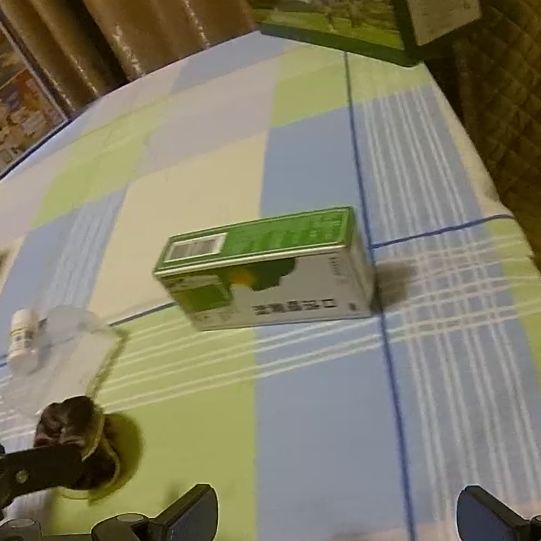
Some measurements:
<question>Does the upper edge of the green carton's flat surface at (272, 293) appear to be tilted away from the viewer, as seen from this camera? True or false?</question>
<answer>False</answer>
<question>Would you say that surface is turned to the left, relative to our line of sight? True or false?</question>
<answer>True</answer>
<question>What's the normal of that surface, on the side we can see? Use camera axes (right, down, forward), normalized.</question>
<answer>[-0.22, 0.70, -0.68]</answer>
